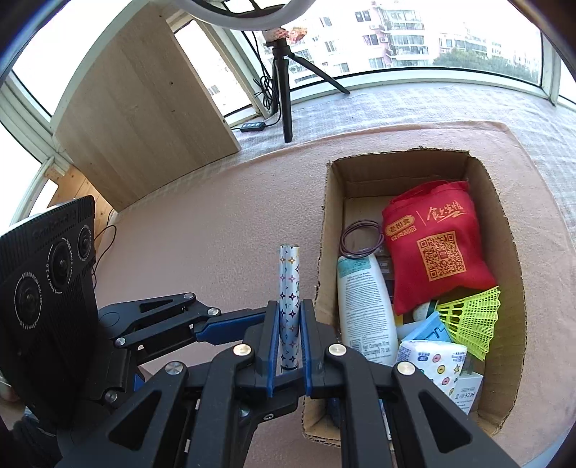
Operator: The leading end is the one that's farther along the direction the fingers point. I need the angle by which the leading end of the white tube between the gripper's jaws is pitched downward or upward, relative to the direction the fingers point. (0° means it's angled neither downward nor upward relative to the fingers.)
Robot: Up by 67°.
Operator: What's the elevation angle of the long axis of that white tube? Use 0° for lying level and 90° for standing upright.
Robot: 18°.
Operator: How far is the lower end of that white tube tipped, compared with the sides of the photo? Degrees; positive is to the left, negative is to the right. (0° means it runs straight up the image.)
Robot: -1
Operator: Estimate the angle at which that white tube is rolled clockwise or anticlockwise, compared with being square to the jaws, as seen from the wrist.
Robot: Anticlockwise by 1°.
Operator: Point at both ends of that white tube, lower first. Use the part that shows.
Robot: (290, 371) and (288, 244)
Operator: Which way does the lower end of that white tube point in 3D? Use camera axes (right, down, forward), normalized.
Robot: [0.01, 0.98, -0.21]
